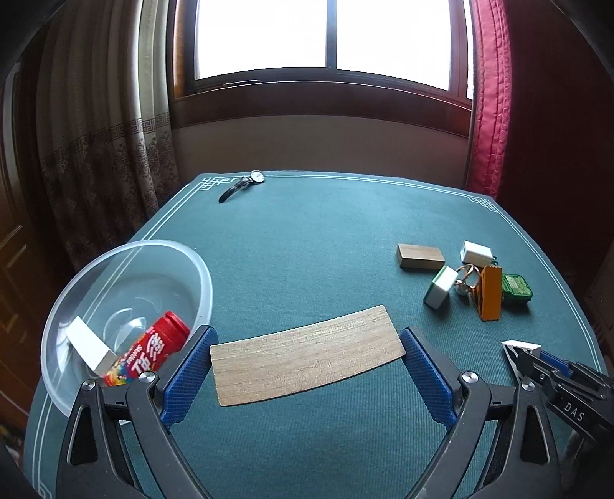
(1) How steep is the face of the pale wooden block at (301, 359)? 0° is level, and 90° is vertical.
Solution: 7 degrees
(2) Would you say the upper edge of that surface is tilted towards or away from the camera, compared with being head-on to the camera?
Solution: away from the camera
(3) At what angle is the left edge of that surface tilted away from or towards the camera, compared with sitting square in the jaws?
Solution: 2 degrees towards the camera
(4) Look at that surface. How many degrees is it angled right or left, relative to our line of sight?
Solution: 2 degrees right
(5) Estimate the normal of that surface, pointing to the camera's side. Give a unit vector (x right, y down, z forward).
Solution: (0.05, -0.71, -0.70)
